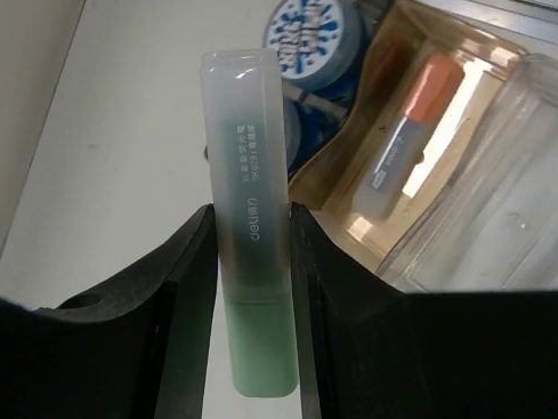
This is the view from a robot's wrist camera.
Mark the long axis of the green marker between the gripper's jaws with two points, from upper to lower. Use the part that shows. [239, 50] and [265, 398]
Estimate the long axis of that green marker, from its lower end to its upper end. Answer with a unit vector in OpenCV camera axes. (-0.06, -0.95, -0.32)
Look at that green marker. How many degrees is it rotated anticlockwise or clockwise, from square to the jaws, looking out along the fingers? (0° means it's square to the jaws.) 3 degrees anticlockwise.
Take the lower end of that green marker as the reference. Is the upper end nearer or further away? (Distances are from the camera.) Nearer.
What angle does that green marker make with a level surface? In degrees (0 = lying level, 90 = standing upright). 17 degrees.
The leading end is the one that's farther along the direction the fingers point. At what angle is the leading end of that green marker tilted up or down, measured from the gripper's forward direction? 52 degrees up.
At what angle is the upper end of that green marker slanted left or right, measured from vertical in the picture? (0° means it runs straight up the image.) 4 degrees left.
